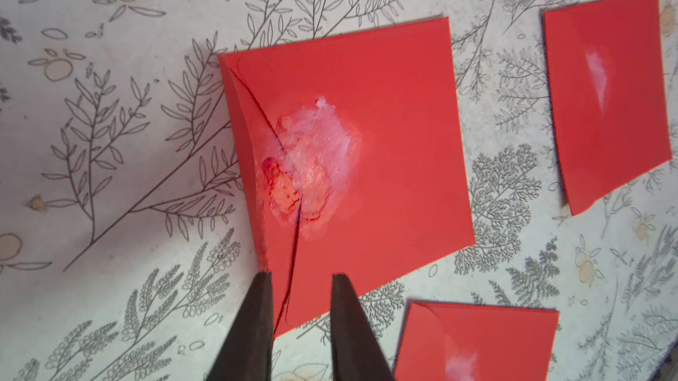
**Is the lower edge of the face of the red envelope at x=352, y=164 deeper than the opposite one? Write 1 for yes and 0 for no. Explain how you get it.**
Normal (right, down, forward): [0.44, 0.28, -0.86]
Result: 1

